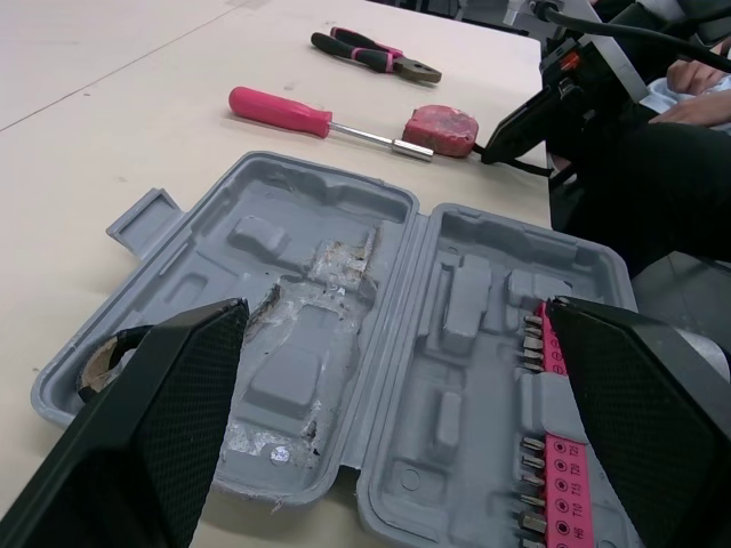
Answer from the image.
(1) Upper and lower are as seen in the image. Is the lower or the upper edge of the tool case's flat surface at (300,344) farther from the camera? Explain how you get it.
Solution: Normal (right, down, forward): [0.12, -0.70, -0.71]
Result: The upper edge
